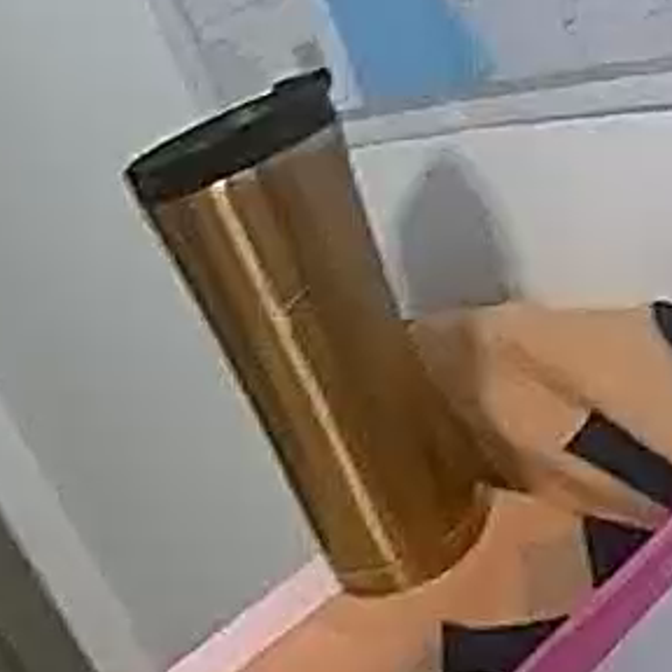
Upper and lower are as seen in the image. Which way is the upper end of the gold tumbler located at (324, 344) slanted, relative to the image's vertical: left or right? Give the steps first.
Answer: Ends: upper (217, 110); lower (436, 578)
Result: left
